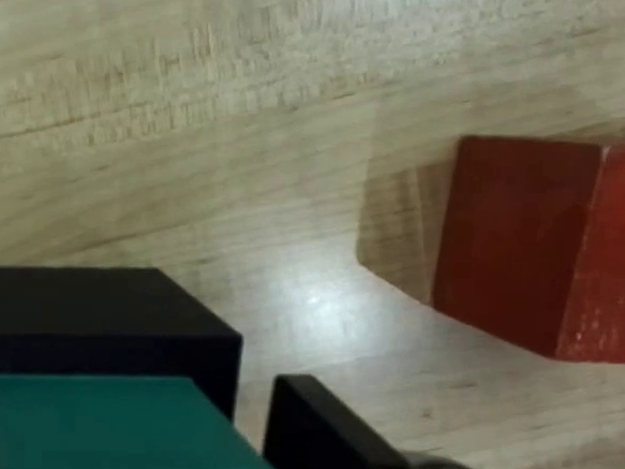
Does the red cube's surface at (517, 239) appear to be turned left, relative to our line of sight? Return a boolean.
True
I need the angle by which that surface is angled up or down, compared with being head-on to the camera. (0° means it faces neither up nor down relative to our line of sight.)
Up by 5 degrees.
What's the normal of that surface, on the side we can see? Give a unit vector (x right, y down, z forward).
[-0.91, -0.04, -0.42]
